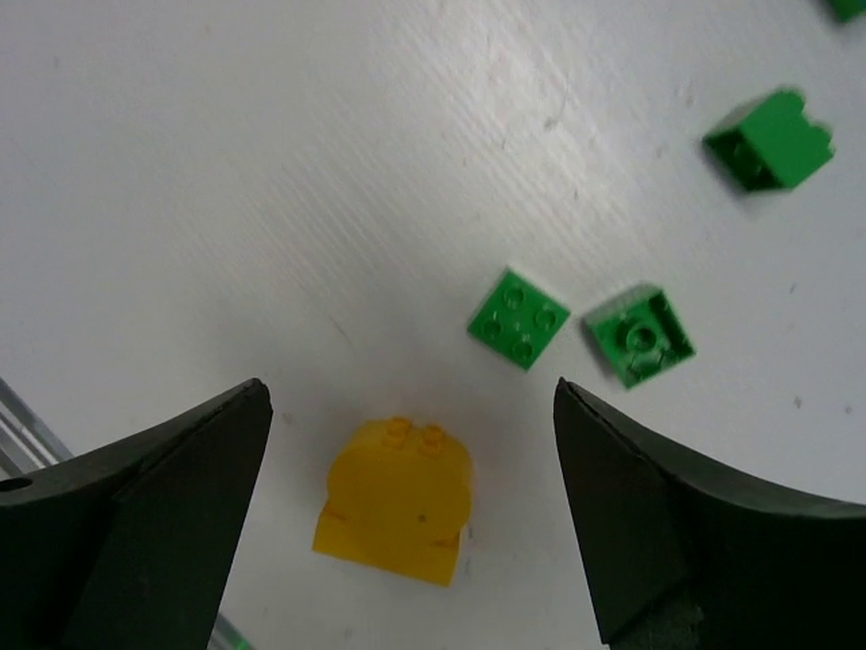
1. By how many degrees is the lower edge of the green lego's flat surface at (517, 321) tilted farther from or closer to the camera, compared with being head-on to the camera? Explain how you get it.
Normal (right, down, forward): (-0.13, 0.14, -0.98)
Result: 8° farther
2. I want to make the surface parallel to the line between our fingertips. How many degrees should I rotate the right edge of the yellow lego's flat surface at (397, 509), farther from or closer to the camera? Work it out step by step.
Normal (right, down, forward): (-0.08, 0.18, -0.98)
Line between the fingertips: (1.00, 0.01, 0.00)
Result: Turn it 4° farther from the camera
